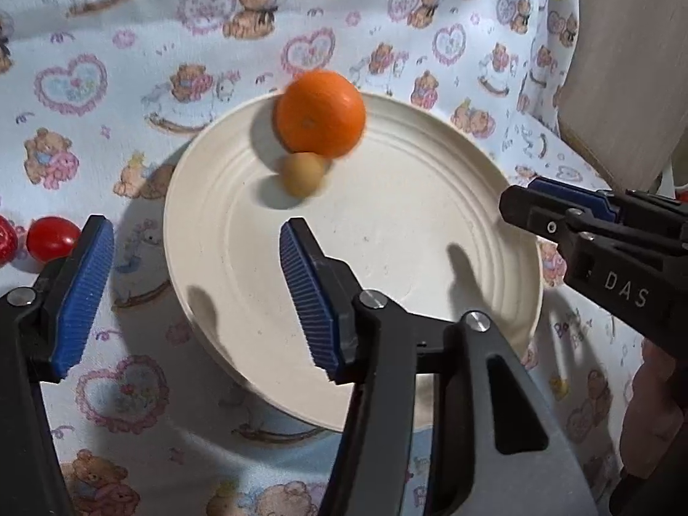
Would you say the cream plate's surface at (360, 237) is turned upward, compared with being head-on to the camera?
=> yes
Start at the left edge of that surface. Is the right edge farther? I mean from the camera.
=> yes
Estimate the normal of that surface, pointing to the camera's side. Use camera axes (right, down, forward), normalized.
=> [0.33, -0.46, -0.82]
